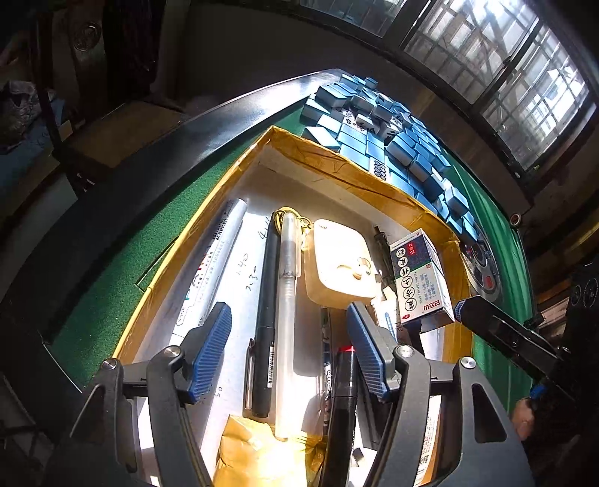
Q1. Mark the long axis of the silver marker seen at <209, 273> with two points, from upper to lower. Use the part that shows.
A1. <243, 200> and <179, 347>

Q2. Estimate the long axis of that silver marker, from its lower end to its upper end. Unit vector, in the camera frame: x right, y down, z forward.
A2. [0.18, -0.78, 0.60]

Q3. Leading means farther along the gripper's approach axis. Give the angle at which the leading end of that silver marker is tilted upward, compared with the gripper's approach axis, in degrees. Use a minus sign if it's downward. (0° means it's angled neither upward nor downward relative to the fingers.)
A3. 38

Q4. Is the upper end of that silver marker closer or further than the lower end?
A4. Further.

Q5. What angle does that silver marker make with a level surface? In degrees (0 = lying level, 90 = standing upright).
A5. 3°.

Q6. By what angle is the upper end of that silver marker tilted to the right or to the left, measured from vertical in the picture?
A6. Right by 23°.

